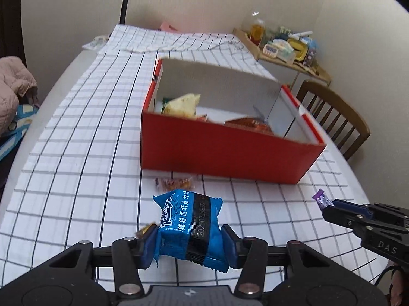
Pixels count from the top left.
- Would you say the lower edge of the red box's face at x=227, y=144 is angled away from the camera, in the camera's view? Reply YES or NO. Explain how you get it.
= Normal (right, down, forward): [0.03, 0.75, -0.66]
Result: YES
